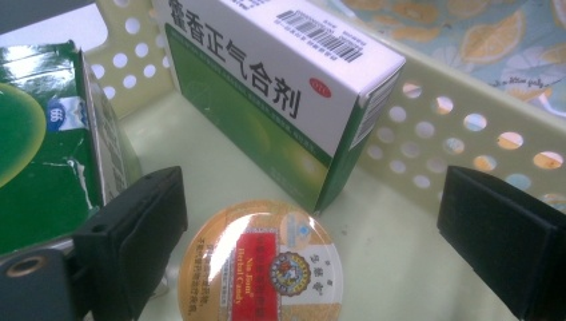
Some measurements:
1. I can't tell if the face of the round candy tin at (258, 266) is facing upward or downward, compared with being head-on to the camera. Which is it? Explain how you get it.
Normal (right, down, forward): (0.08, -0.53, -0.84)
Result: Up.
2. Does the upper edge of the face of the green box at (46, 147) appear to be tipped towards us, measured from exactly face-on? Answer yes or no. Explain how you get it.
Normal (right, down, forward): (0.15, -0.58, -0.80)
Result: No.
